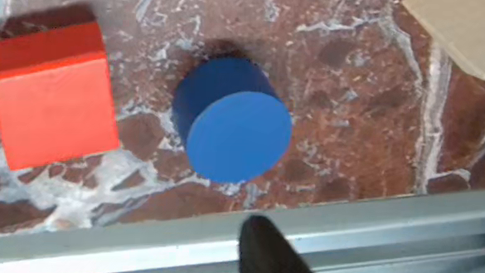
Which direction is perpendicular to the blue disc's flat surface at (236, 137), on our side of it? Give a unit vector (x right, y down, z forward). [0.34, 0.63, -0.70]
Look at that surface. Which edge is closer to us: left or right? the left edge
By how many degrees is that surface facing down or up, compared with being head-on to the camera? 42° down
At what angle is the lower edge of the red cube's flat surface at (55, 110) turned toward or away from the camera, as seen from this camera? 38° away from the camera
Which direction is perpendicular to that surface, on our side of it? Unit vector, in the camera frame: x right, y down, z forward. [0.35, 0.63, -0.69]
